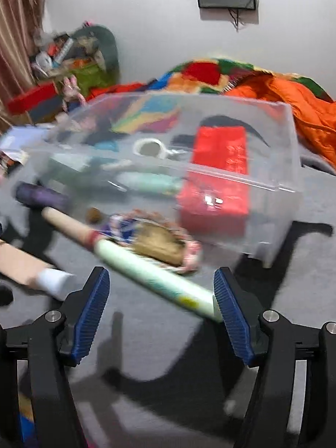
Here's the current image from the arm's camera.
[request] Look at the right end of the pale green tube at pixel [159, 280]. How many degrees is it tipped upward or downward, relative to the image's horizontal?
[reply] Down by 28 deg
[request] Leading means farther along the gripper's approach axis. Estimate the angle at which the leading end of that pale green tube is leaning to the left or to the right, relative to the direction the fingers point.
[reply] Left by 58 deg
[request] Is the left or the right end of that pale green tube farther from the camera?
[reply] Left
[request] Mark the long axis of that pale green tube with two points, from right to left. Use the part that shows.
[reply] [226, 313] and [95, 244]
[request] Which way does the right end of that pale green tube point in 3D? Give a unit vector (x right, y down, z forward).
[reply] [0.84, 0.34, -0.41]
